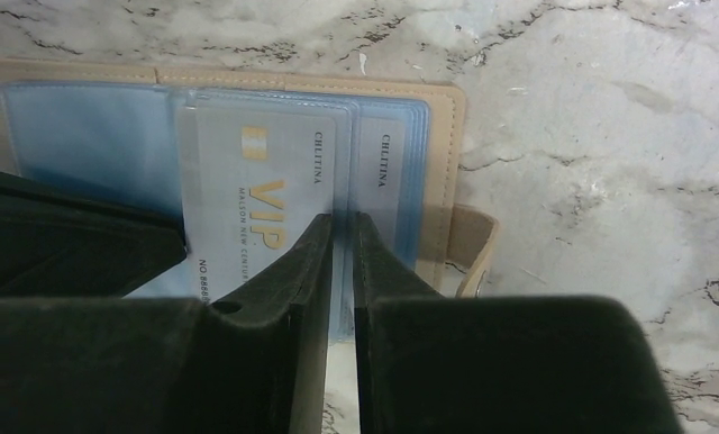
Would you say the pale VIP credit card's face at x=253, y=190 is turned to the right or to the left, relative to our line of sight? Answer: To the left
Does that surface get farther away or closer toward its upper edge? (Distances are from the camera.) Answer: Closer
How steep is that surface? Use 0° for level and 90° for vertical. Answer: 1°
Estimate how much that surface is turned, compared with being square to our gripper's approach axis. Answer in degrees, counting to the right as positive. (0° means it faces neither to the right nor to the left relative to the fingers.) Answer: -7
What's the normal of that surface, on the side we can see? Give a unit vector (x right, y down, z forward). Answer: [-0.11, 0.41, -0.91]
